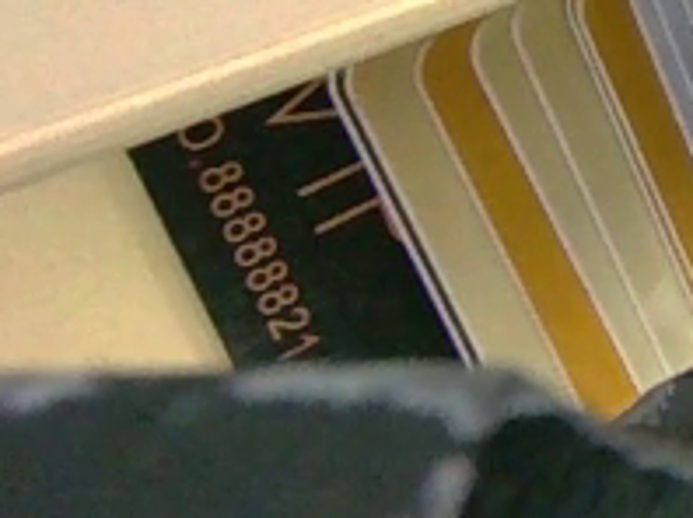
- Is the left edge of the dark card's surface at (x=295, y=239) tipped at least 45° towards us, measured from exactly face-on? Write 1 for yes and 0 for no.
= 0
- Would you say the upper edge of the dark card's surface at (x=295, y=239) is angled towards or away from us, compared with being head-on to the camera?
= towards
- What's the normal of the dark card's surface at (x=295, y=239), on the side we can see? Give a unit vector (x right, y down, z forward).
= x=0.47, y=0.30, z=-0.83
